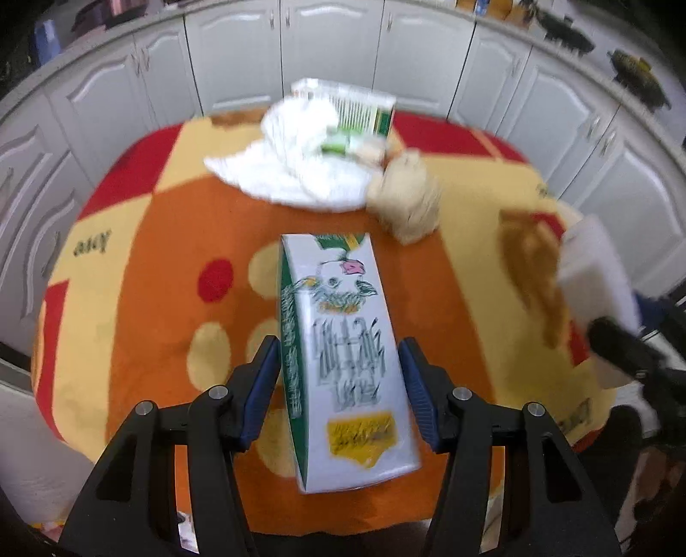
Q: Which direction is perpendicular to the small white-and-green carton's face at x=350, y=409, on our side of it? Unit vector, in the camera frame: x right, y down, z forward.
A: x=0.16, y=-0.49, z=-0.86
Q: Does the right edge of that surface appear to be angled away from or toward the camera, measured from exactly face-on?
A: Away from the camera
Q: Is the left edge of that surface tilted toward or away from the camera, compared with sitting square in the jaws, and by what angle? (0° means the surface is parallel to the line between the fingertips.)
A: 8 degrees toward the camera
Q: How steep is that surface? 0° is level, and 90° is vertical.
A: 6 degrees
